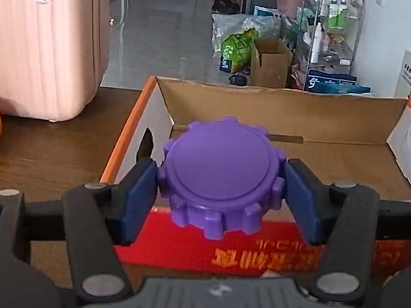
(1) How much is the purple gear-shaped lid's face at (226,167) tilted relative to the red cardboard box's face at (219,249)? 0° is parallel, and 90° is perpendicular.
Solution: 80 degrees
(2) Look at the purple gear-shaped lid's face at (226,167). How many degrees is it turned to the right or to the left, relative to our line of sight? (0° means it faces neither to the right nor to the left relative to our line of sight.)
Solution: left by 3 degrees
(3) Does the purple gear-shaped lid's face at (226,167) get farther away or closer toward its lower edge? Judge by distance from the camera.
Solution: closer
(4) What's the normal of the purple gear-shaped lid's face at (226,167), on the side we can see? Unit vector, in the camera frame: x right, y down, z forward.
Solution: (-0.08, -0.67, -0.74)
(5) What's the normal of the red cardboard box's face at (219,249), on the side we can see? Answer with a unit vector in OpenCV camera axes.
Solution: (-0.07, 0.62, -0.78)
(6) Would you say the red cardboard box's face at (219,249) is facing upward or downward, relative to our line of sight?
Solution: down
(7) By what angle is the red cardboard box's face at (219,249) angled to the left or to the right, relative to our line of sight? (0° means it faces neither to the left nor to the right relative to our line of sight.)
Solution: left by 4 degrees
